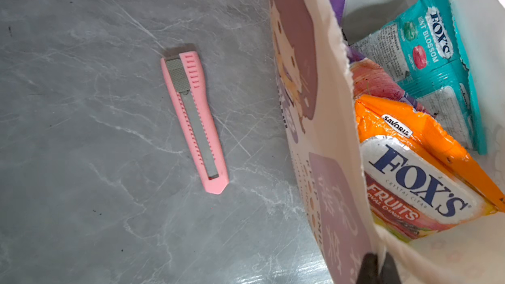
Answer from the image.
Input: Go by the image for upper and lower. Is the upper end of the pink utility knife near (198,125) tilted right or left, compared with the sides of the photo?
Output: Left.
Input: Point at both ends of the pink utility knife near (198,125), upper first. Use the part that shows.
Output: (176,53) and (218,194)
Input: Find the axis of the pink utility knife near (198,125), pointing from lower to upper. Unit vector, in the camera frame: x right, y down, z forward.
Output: (-0.28, -0.96, -0.09)
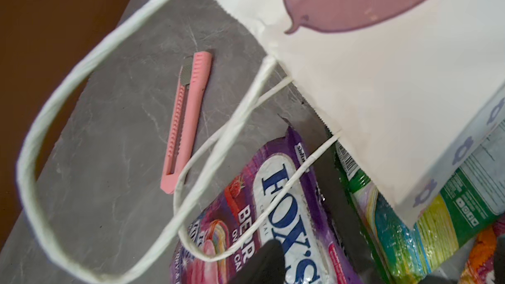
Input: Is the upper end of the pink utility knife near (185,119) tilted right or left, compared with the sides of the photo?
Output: Right.
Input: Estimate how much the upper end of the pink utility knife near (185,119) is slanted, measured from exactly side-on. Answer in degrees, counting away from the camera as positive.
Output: 15
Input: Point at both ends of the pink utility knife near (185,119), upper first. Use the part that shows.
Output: (199,49) and (169,193)
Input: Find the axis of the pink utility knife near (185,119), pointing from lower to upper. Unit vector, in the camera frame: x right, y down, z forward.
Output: (0.08, -0.97, 0.21)
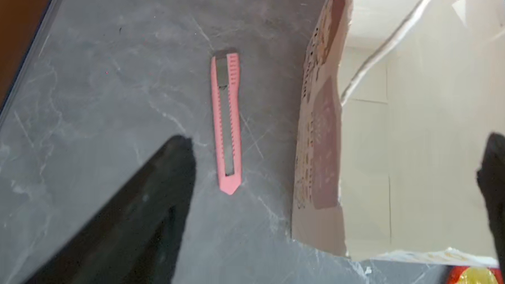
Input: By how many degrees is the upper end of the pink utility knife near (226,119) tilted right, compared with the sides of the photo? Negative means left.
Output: -3
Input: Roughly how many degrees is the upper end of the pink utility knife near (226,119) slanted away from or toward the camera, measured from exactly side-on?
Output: 7 deg away.
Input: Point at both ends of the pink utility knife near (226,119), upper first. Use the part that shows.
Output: (223,52) and (231,194)
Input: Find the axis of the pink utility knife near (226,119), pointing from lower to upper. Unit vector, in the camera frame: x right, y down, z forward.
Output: (-0.15, -0.99, 0.06)
